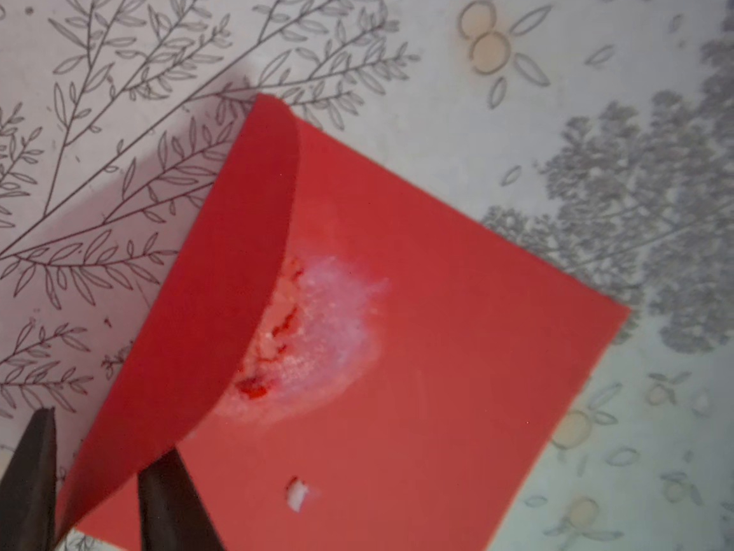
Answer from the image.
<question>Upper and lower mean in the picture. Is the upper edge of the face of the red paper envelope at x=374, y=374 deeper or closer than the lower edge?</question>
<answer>closer</answer>
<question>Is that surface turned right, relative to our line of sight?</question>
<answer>yes</answer>
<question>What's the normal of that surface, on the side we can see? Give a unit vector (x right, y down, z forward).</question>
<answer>x=0.54, y=0.30, z=-0.79</answer>
